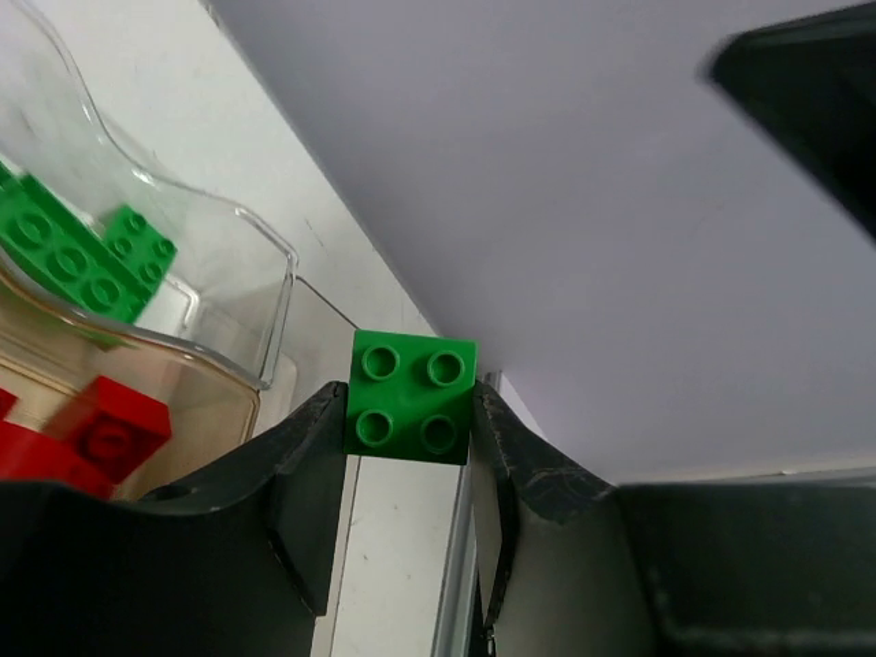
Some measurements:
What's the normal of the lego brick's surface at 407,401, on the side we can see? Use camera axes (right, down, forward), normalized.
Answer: x=0.02, y=-0.06, z=-1.00
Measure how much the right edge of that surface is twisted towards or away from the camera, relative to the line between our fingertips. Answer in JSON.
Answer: {"direction": "away", "degrees": 1}
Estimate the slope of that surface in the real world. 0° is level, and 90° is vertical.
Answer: 62 degrees.
